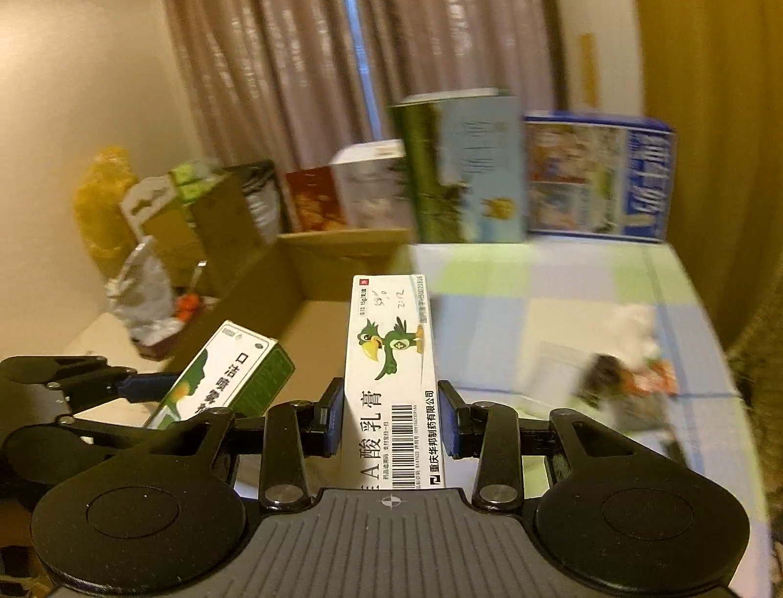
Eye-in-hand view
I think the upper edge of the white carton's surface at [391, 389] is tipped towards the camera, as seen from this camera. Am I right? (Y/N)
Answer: N
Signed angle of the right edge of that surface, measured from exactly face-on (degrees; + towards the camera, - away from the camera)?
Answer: 3
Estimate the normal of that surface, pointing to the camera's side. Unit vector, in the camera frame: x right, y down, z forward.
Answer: (-0.04, -0.66, -0.75)
